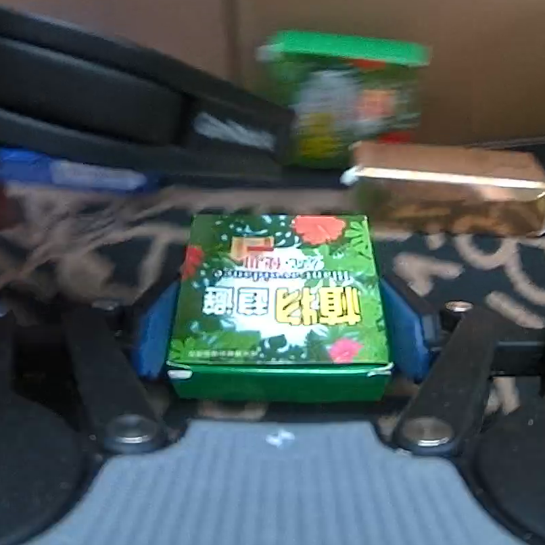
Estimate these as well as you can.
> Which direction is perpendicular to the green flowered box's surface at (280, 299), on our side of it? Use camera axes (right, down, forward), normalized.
x=-0.02, y=-0.61, z=-0.79
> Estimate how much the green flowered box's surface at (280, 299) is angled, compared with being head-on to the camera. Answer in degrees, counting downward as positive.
-35
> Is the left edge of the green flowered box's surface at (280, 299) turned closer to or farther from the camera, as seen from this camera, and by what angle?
Farther by 1°.
